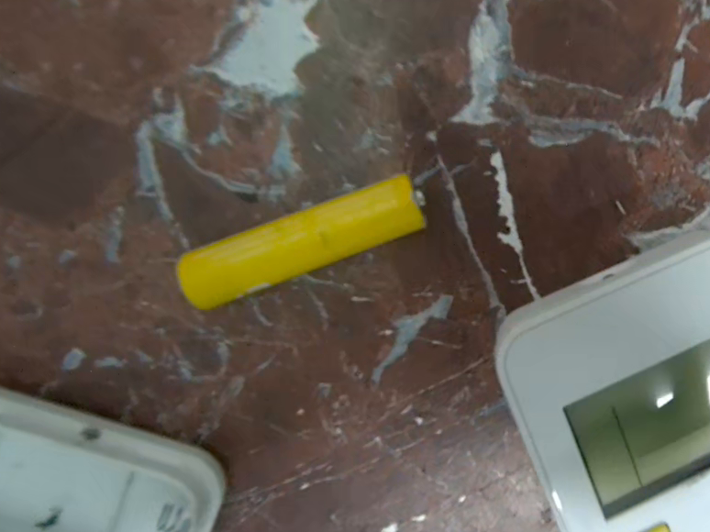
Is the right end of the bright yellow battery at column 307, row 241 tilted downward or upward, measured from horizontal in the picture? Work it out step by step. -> Ends: right column 417, row 198; left column 182, row 290
Result: Up
